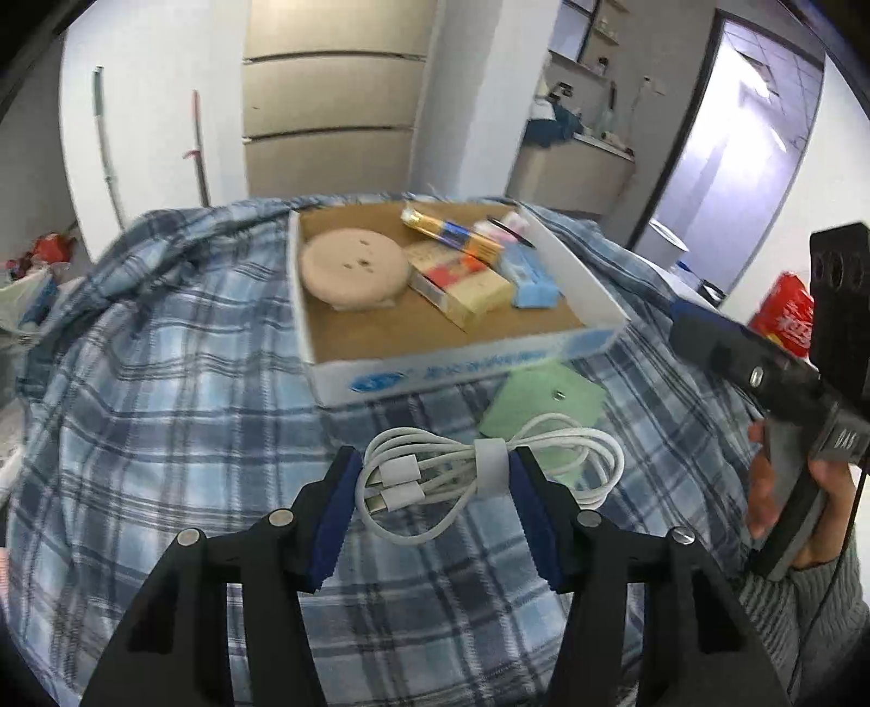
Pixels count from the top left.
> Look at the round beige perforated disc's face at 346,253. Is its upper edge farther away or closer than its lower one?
farther away
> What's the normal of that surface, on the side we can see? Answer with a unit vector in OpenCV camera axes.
x=0.27, y=-0.57, z=-0.78
